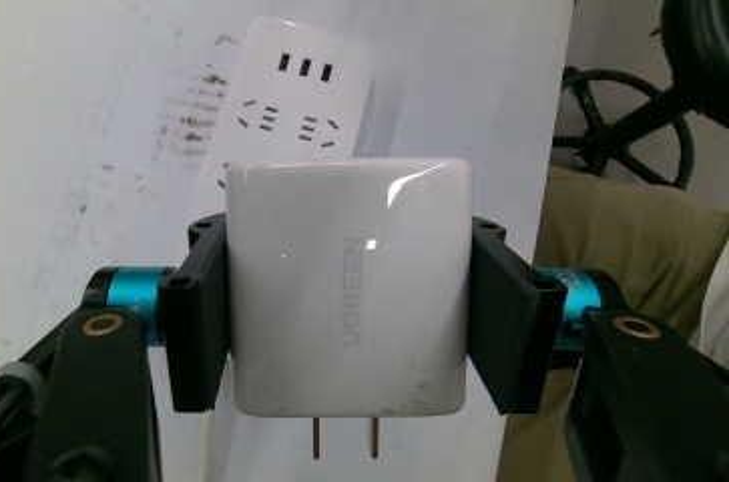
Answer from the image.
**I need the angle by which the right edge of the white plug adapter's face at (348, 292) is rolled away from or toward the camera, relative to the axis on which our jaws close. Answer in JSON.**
{"direction": "toward", "degrees": 2}

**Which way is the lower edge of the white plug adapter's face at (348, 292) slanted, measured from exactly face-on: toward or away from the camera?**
Away.

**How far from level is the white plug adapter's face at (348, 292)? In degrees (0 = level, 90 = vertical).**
16°.

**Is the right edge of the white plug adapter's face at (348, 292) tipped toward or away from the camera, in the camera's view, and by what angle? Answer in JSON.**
{"direction": "away", "degrees": 4}

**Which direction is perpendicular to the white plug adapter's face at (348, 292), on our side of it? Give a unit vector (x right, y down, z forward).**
x=0.10, y=0.07, z=-0.99

